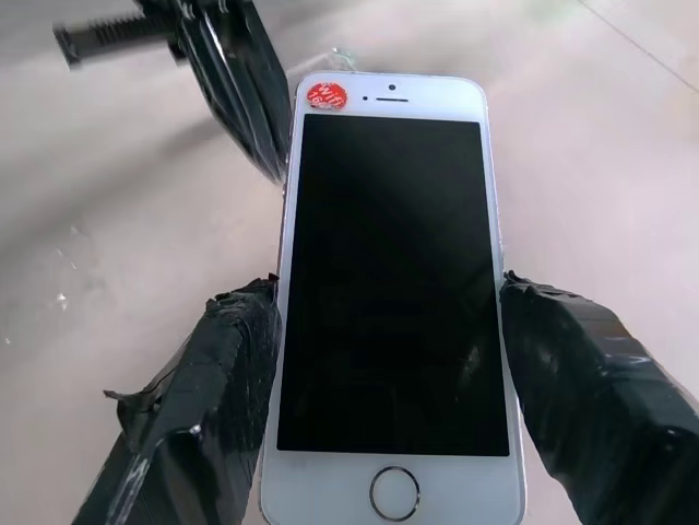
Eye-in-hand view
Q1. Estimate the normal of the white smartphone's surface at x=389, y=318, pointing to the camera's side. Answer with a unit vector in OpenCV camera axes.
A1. (0.03, -0.36, -0.93)

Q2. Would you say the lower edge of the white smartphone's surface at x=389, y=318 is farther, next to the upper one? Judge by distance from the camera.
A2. no

